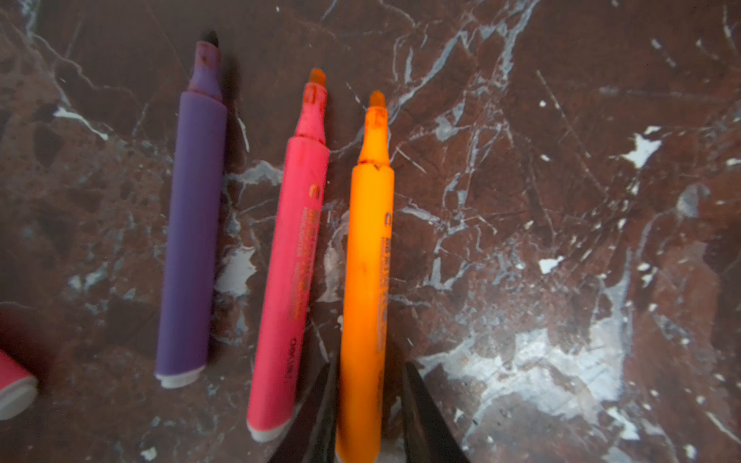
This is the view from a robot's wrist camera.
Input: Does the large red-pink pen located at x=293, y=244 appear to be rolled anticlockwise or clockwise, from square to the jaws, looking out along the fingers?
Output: Clockwise
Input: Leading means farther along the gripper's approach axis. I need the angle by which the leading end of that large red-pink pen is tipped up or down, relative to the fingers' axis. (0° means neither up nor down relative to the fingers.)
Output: 63° up
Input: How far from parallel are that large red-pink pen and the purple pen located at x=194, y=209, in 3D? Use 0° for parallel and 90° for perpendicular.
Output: 5°
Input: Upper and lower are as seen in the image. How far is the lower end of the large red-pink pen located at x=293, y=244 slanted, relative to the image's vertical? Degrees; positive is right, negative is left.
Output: -9
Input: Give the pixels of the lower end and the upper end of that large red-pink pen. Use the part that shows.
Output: x=262, y=441 and x=321, y=70
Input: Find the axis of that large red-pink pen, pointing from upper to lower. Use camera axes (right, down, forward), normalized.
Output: (-0.16, 0.99, -0.01)
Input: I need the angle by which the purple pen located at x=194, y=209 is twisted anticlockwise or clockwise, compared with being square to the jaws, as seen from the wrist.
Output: 5° clockwise
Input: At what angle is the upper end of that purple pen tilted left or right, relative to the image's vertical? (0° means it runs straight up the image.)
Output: 5° right
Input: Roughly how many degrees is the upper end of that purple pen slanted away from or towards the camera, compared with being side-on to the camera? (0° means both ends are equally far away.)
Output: 2° away
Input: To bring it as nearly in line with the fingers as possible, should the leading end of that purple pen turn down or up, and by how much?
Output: Turn it 63° down
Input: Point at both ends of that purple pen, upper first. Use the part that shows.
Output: x=209, y=30 and x=180, y=387
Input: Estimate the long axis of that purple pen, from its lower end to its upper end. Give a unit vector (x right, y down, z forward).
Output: (0.08, -1.00, 0.01)
